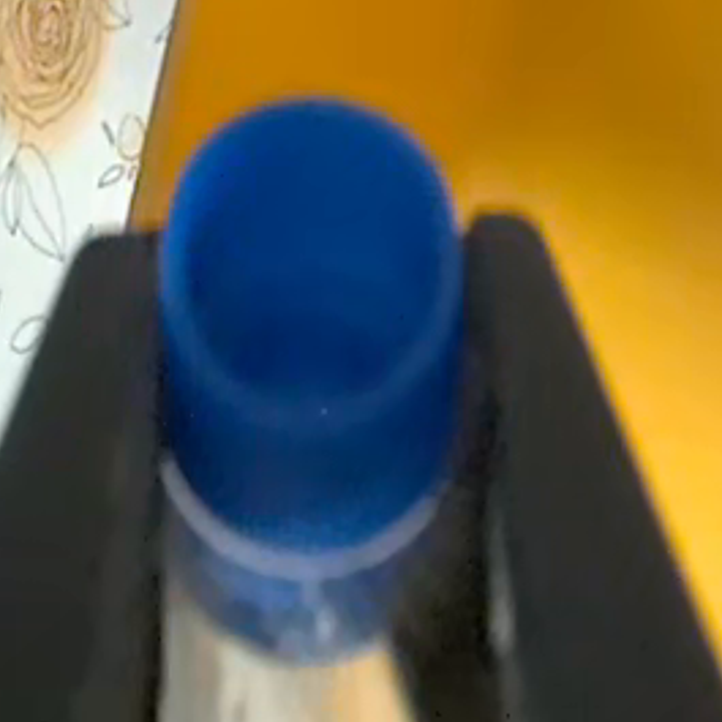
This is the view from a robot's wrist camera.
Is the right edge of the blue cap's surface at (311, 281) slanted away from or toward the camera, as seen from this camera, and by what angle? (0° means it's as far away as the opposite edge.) Away from the camera by 1 deg.
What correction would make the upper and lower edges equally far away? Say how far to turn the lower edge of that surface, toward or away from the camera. Turn it toward the camera by 4 deg.
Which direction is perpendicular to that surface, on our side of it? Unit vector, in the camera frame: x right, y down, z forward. [0.03, 0.10, -0.99]
